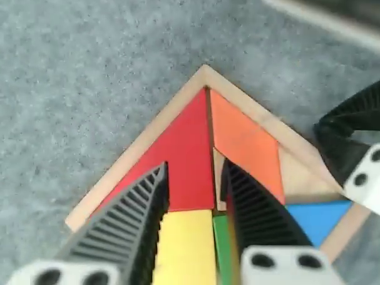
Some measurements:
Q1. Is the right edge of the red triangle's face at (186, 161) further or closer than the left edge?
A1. Closer.

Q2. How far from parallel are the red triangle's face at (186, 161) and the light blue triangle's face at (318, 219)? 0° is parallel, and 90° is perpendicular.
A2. 3°.

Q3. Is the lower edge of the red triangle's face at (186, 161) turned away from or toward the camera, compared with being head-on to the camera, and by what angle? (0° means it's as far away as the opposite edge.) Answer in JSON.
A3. {"direction": "toward", "degrees": 7}

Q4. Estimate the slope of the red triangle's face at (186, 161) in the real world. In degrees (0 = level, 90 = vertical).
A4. 2°.

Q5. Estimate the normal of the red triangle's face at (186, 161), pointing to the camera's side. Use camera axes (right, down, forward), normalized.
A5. (-0.15, -0.18, -0.97)

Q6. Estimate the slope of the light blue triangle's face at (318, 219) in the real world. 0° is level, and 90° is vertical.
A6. 2°.

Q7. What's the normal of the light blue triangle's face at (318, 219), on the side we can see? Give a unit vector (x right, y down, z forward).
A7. (-0.12, -0.13, -0.98)

